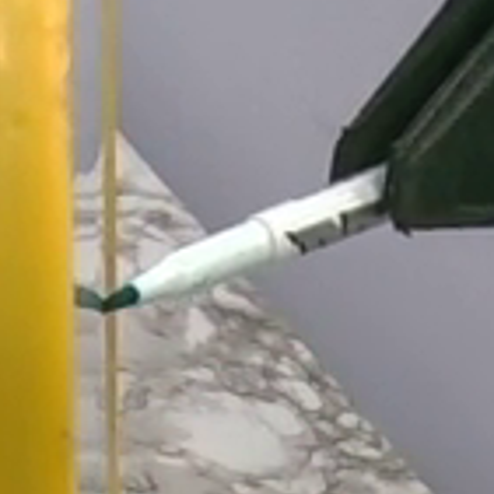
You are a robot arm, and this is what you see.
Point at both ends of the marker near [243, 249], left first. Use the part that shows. [101, 306] and [390, 191]
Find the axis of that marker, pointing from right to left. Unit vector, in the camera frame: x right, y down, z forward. [-0.79, 0.28, -0.54]
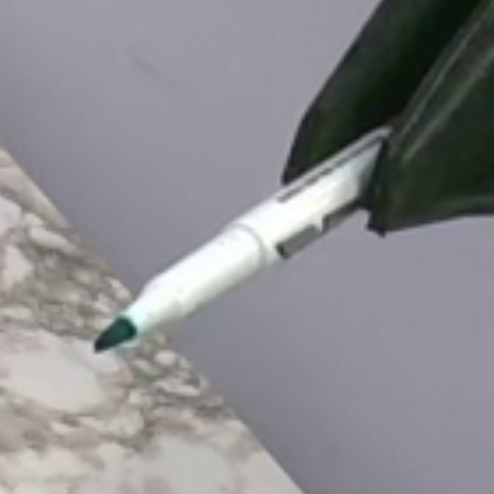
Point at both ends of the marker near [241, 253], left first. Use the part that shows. [96, 348] and [397, 150]
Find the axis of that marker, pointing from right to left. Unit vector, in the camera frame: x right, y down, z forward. [-0.64, 0.39, -0.66]
